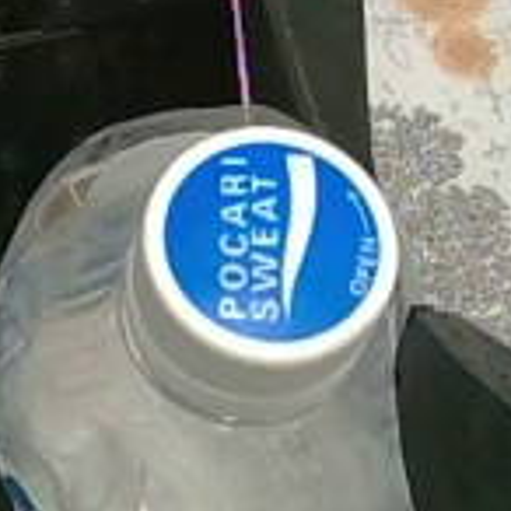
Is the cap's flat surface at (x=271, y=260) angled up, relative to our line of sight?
Yes.
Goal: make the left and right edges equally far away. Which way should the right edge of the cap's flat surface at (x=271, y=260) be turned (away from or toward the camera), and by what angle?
Turn it 8° toward the camera.
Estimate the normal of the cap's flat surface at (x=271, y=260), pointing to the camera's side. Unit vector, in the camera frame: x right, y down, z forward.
(0.13, -0.36, -0.92)
